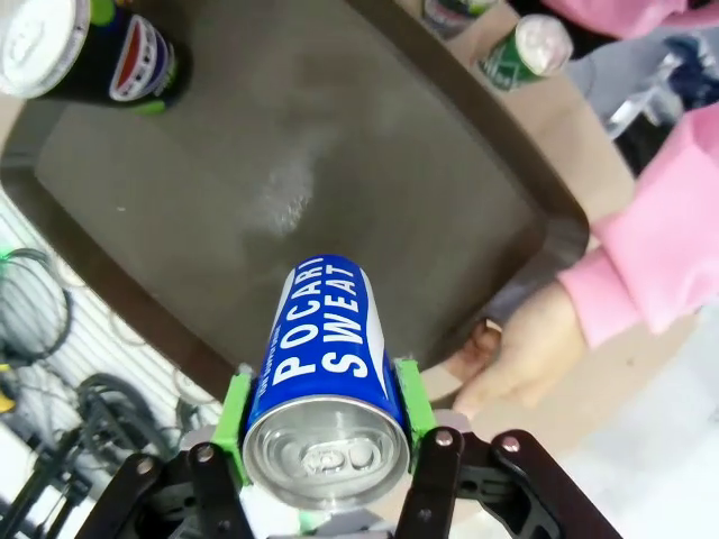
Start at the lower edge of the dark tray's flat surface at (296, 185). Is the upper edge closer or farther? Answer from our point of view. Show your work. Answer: Normal (right, down, forward): (0.07, 0.36, -0.93)
Result: Closer.
